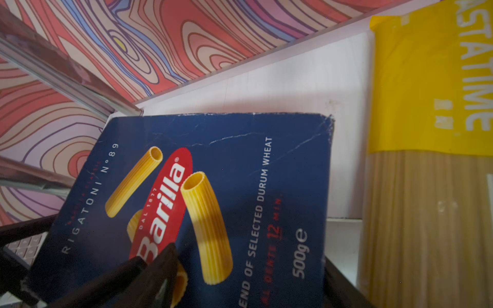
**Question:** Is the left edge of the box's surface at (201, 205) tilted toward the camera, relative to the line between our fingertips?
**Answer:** no

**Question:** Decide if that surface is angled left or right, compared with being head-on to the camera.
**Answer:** left

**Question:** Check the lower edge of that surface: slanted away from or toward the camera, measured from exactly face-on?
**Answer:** toward the camera

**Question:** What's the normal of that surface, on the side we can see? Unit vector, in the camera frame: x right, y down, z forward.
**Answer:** [-0.29, -0.43, -0.85]

